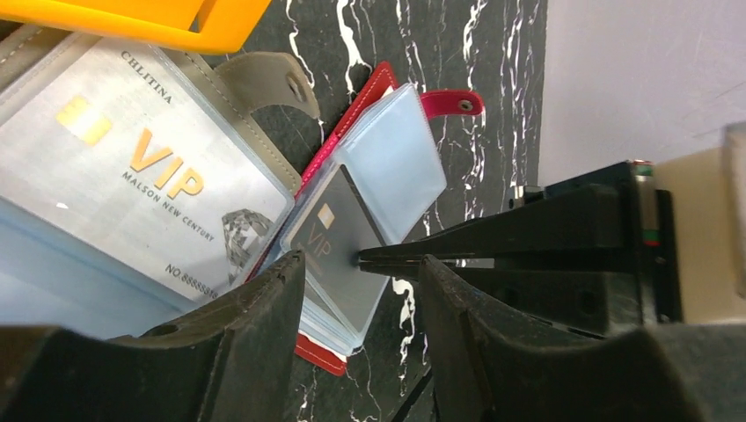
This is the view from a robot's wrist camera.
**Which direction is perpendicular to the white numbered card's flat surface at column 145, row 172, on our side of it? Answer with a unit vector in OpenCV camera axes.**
(0.80, 0.18, -0.57)

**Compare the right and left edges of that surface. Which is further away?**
The right edge.

